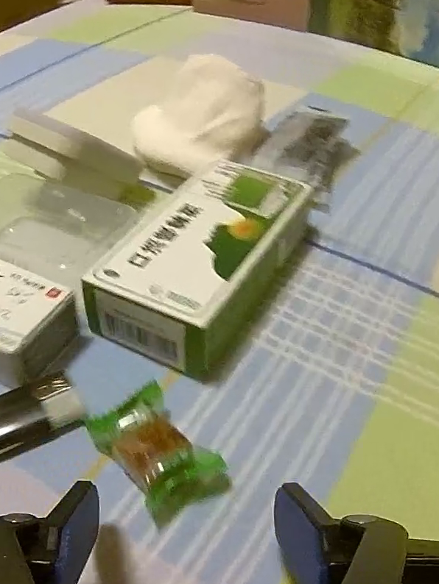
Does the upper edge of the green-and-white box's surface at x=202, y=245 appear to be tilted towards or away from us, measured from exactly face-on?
away
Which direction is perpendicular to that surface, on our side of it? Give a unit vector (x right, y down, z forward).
[0.04, -0.74, -0.68]
